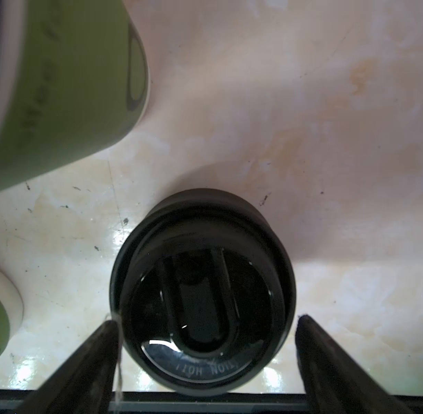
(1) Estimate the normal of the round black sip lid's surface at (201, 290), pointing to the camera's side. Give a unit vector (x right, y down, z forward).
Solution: [0.06, 0.21, -0.98]
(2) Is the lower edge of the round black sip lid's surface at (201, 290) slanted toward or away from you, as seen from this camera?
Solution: Away from me
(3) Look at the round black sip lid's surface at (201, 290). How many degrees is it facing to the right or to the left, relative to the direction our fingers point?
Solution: To the right by 2 degrees
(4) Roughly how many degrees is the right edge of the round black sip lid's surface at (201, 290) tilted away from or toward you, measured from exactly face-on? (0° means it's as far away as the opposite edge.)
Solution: Away from me by 1 degree
